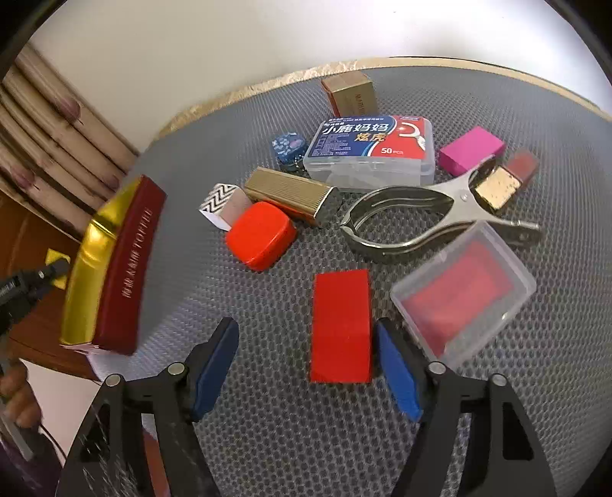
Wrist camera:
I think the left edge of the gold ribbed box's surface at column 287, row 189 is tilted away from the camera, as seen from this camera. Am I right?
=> yes
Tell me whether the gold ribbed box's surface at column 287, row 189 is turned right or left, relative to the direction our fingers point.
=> left
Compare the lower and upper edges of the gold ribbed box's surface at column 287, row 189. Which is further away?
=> upper
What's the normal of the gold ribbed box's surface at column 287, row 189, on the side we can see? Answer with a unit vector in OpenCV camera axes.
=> (-0.41, -0.35, -0.84)
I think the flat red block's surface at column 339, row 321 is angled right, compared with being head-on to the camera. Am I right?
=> no
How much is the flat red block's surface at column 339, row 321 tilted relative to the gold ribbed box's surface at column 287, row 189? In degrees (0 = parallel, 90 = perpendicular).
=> 7°
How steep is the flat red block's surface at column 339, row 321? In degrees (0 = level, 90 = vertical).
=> 5°
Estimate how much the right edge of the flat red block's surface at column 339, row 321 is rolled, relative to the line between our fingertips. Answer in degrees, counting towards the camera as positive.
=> 27
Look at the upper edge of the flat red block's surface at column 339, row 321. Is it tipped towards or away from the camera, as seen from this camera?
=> away
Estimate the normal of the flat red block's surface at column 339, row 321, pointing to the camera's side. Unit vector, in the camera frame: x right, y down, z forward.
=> (-0.44, -0.45, -0.78)
